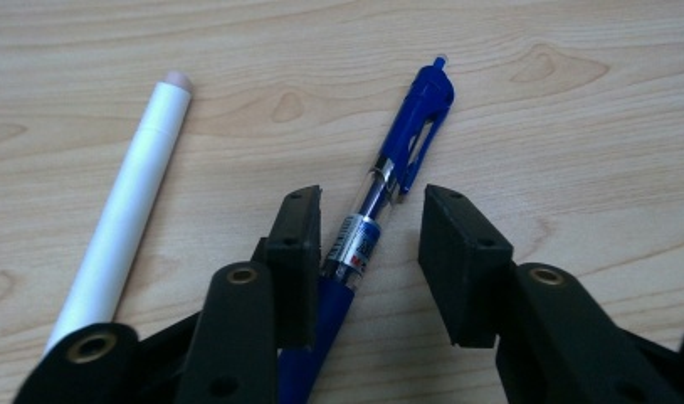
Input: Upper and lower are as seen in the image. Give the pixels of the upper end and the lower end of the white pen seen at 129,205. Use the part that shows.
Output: 182,73 and 69,355
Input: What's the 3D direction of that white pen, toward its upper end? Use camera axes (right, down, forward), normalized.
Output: x=0.10, y=-0.89, z=0.45
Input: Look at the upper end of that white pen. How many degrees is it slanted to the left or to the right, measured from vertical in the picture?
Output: 22° right
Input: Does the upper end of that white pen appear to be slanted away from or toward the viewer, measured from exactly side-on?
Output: away
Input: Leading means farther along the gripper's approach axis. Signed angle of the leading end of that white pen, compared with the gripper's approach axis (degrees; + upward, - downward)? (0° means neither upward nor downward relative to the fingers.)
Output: 45
